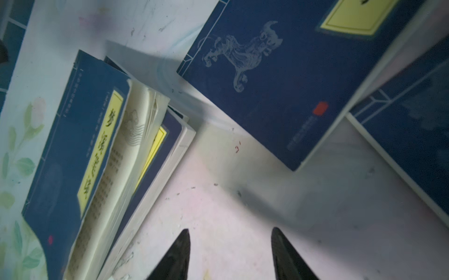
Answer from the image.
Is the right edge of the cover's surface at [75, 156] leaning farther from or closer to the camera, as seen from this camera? closer to the camera
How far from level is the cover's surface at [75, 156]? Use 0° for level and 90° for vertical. 6°
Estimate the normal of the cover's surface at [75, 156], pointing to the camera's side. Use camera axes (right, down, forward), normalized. x=-0.42, y=-0.08, z=-0.90
